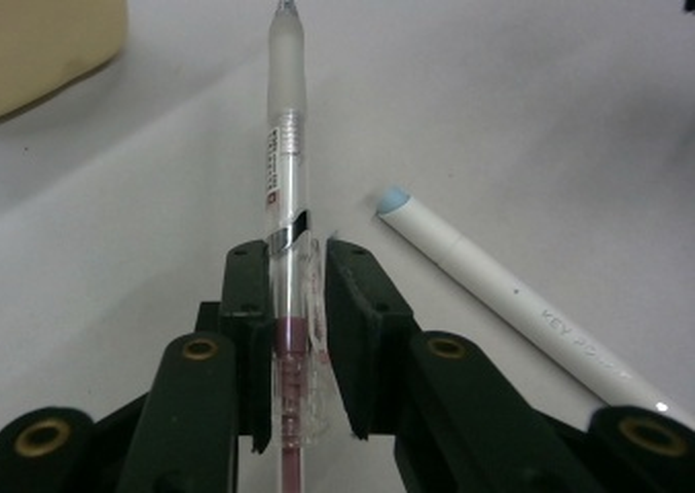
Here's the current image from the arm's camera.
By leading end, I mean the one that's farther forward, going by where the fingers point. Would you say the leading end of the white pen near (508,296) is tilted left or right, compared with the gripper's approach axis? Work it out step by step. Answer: Ends: left (383,193); right (683,438)
Axis, right to left (right, down, forward): x=-0.73, y=-0.66, z=0.14
Fingers: x=-0.19, y=-0.30, z=0.94
Result: Left.
